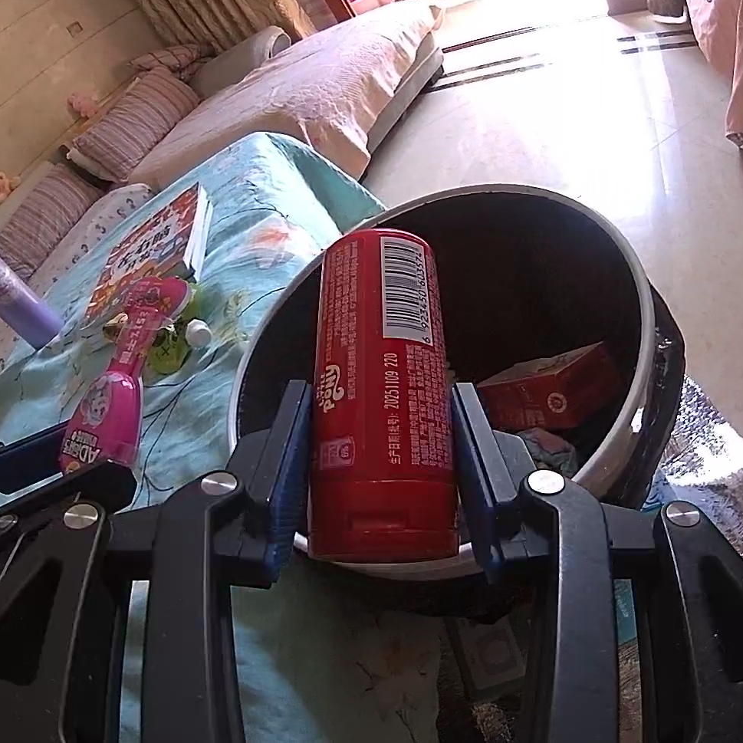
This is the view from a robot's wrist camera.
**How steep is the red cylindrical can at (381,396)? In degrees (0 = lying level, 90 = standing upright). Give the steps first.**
Ends: upper (376,228); lower (385,563)
Axis, lower to upper (right, down, forward): [-0.02, -0.90, 0.43]
Up: [-0.47, -0.55, -0.69]
Result: 12 degrees

